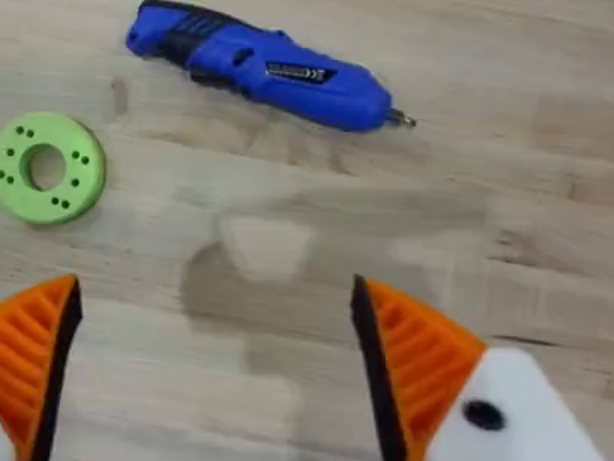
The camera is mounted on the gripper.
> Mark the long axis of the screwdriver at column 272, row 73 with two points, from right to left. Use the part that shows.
column 414, row 124 and column 129, row 22
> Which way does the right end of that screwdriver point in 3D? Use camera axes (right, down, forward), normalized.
(0.93, 0.37, 0.04)
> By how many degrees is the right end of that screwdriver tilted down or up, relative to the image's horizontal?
20° down
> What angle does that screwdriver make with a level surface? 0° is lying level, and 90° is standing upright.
4°
